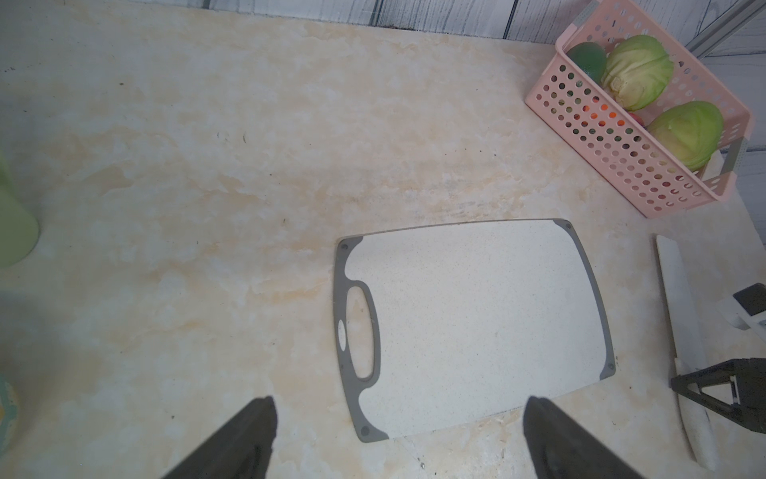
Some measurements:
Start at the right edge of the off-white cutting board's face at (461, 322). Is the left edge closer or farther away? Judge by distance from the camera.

Closer.

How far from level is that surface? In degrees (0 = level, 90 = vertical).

0 degrees.

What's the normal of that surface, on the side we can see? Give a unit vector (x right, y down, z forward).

[0.20, -0.30, -0.93]

